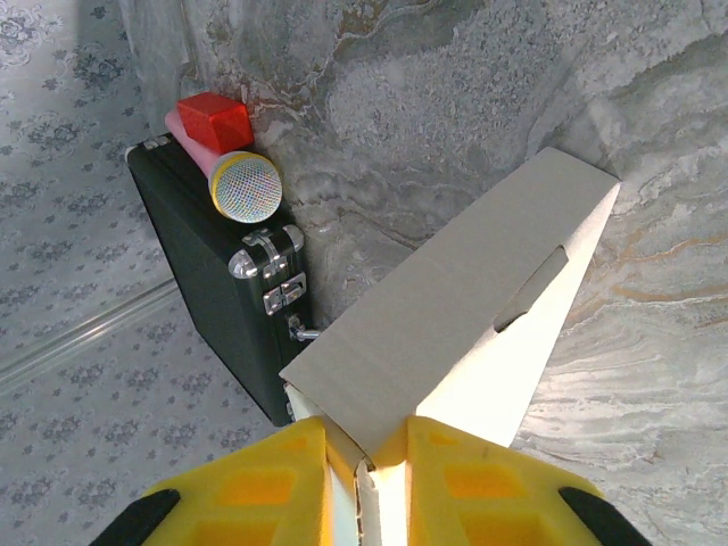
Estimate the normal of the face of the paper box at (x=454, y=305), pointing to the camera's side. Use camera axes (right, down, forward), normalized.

(0.03, -0.66, -0.75)

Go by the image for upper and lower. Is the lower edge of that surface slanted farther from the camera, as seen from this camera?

No.

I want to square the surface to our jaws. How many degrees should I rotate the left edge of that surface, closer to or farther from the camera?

Turn it 3 degrees farther from the camera.

